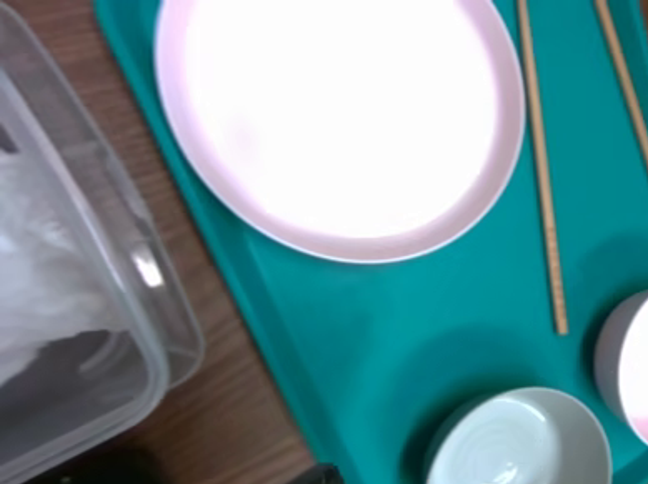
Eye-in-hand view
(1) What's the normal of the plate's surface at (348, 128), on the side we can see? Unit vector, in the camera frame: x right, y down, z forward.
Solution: (0.10, -0.05, -0.99)
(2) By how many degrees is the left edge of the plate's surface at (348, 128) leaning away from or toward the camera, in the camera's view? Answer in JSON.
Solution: {"direction": "toward", "degrees": 9}
